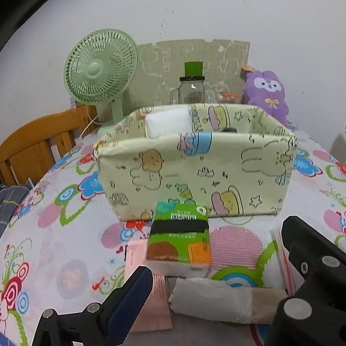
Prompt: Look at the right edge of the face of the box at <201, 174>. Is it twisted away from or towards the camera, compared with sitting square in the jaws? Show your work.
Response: Normal (right, down, forward): (-0.08, 0.53, -0.84)
Line between the fingertips: (0.96, -0.02, -0.28)
Result: Away from the camera.

